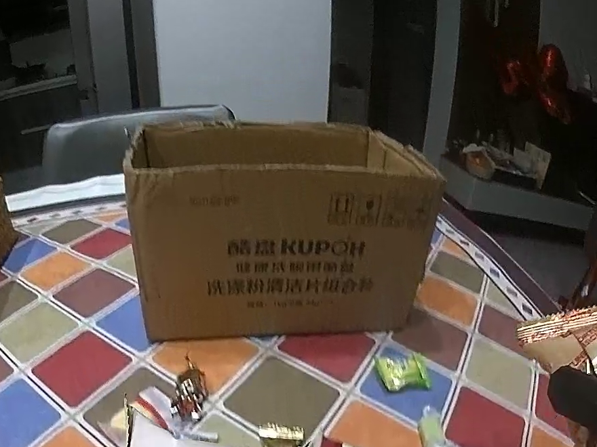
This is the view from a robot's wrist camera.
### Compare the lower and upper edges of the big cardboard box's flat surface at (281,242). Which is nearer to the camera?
The upper edge

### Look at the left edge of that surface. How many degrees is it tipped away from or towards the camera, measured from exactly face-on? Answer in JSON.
{"direction": "towards", "degrees": 12}

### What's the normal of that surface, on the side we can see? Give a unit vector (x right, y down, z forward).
(0.22, 0.46, -0.86)

